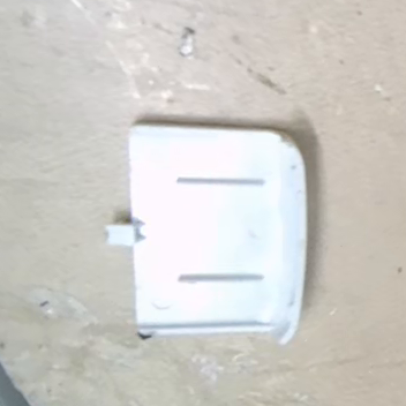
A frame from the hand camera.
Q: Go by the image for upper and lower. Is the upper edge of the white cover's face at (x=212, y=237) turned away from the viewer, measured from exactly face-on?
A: No
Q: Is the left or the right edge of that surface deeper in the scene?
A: Left
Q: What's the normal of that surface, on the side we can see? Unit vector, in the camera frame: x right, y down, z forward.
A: (-0.18, 0.48, -0.86)
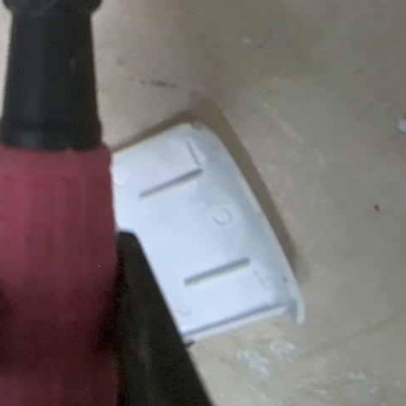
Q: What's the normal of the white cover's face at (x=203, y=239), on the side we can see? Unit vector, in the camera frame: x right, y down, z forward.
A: (-0.05, 0.54, -0.84)
